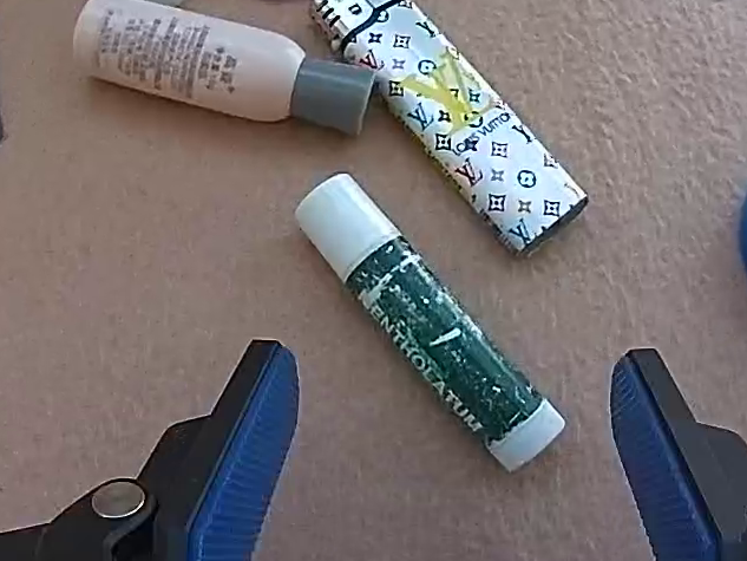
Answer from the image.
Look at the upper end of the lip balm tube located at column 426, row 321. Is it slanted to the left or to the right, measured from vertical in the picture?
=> Left
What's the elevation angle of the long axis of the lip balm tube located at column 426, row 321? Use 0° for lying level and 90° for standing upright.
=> 0 degrees
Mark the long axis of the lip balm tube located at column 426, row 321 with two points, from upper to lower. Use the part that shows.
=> column 316, row 186 and column 538, row 453
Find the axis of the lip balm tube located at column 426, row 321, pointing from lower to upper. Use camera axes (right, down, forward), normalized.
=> x=-0.62, y=-0.77, z=0.17
